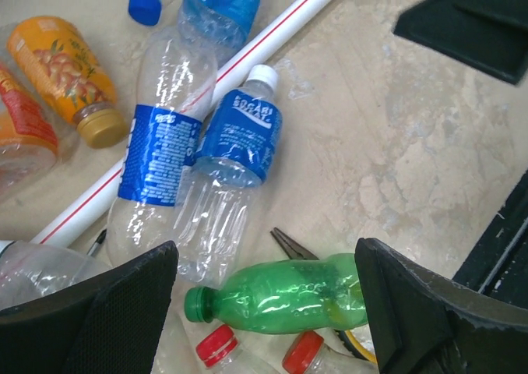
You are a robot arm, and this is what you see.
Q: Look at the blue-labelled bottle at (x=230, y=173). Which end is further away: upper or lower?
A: Upper
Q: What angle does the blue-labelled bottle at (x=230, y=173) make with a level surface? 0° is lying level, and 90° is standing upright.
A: 4 degrees
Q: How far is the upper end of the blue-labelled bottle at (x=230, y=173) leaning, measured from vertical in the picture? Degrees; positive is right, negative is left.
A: 21
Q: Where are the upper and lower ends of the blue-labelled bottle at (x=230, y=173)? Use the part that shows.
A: (x=272, y=68) and (x=189, y=281)
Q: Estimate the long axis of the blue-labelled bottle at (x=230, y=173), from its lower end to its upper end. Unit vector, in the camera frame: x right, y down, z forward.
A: (0.32, -0.91, 0.28)
